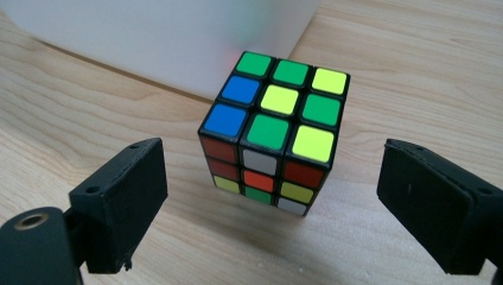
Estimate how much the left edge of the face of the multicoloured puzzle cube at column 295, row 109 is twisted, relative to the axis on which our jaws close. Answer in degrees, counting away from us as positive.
2
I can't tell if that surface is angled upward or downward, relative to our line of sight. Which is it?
up
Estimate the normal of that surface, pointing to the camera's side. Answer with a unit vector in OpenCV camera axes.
x=-0.02, y=-0.55, z=-0.84
